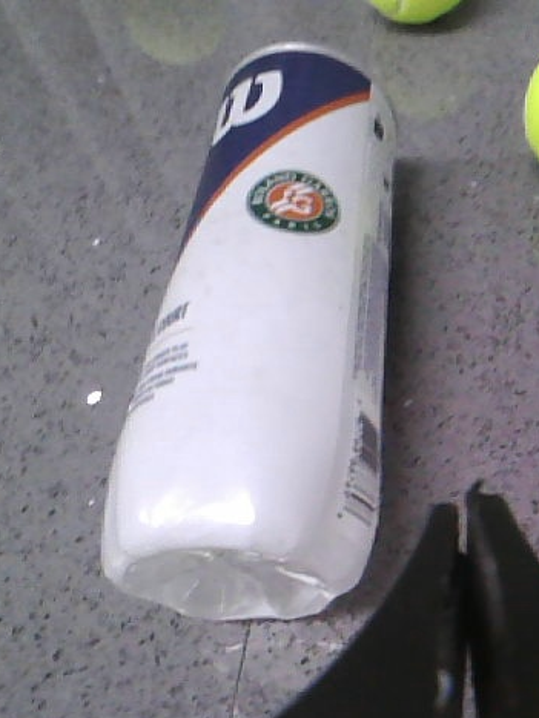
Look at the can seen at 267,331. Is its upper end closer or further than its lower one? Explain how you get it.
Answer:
Ends: upper 316,46; lower 216,619
Axis, lower to upper (right, down, forward): (0.14, -0.83, 0.53)
Result: Further.
